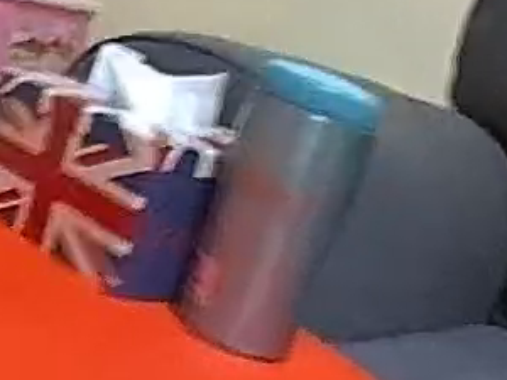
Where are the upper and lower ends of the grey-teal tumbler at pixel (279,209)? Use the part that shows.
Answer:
(329,72) and (226,348)
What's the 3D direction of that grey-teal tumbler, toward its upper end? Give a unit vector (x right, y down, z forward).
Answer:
x=0.34, y=-0.92, z=-0.16
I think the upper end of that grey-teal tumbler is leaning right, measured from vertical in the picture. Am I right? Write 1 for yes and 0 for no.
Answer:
1
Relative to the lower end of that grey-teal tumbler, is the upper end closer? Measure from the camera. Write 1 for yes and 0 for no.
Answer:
1
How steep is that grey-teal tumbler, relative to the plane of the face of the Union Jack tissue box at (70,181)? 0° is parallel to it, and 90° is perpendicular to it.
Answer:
2°
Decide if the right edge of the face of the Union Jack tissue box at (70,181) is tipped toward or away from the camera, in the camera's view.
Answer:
Toward the camera
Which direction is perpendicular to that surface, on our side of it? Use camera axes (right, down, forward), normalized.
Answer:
x=-0.69, y=-0.10, z=-0.72
